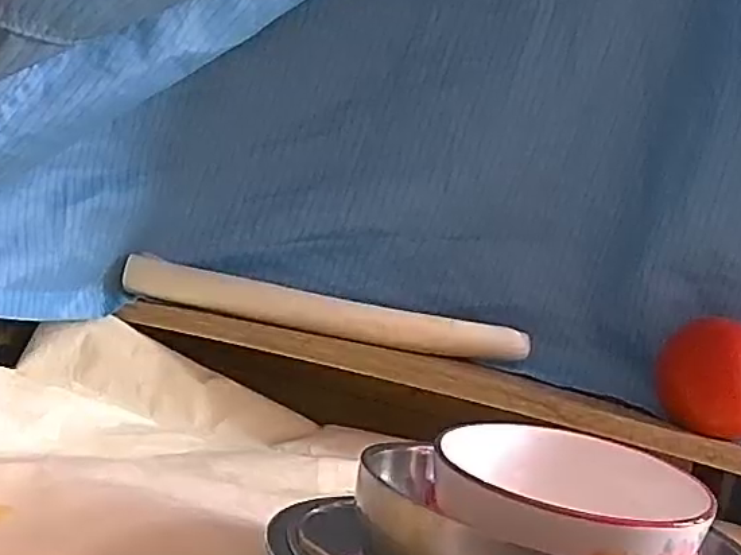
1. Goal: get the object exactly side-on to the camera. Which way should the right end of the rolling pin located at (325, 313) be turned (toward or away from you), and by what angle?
Turn it 6 degrees toward me.
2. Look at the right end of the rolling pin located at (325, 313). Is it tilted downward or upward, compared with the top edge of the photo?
Downward.
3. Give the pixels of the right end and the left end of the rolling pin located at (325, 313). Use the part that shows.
(528, 357) and (121, 277)
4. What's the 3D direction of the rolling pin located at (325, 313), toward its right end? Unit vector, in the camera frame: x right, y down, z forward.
(0.97, 0.20, 0.14)
